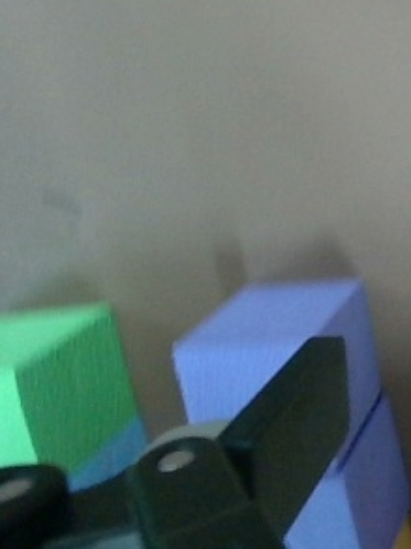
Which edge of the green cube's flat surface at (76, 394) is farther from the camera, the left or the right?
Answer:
Right.
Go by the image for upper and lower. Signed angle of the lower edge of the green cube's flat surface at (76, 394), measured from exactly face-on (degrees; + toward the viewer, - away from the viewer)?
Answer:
0
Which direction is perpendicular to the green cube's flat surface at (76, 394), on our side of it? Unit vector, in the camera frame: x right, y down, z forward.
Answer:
[0.84, -0.06, -0.54]
